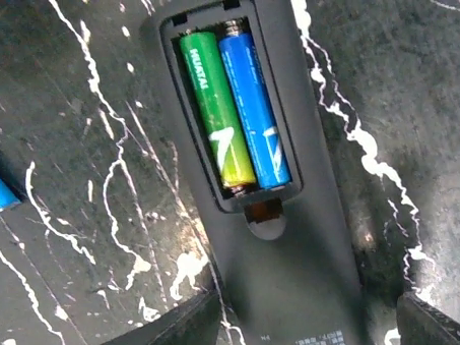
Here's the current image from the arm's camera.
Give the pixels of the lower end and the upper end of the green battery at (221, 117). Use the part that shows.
(241, 191) and (197, 32)
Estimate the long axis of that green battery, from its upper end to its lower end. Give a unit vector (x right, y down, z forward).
(0.25, 0.97, 0.06)
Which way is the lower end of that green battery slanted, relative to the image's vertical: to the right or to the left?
Right
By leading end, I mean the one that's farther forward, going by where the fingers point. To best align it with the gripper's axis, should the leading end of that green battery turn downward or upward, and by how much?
Turn it 57 deg down
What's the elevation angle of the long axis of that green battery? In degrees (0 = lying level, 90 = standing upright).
0 deg
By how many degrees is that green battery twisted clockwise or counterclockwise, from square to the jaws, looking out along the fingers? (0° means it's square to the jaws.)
16 deg CCW
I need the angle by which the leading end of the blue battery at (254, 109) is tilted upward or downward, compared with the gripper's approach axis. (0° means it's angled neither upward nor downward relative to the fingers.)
57 deg up
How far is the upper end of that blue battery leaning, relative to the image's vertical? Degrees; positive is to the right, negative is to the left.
-15
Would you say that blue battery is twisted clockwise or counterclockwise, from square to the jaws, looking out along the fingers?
CCW
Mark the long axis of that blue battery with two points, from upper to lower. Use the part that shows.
(231, 21) and (275, 187)
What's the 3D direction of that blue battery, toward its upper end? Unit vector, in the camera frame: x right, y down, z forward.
(-0.27, -0.96, -0.05)
